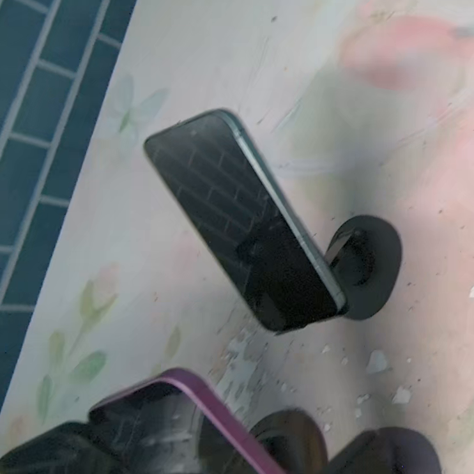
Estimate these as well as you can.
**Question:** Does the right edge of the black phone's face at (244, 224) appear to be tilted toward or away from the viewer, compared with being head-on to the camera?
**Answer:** toward the viewer

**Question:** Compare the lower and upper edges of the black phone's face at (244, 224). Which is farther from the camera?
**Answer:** the lower edge

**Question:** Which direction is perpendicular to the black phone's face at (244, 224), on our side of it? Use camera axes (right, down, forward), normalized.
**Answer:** [-0.65, 0.42, -0.63]

